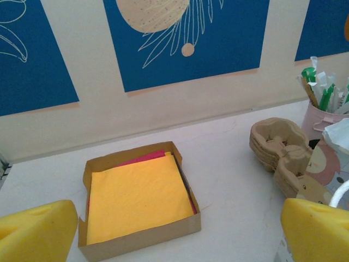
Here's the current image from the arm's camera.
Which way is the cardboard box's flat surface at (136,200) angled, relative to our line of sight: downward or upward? upward
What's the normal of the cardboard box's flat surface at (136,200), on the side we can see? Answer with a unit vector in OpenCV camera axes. x=-0.07, y=-0.78, z=-0.62
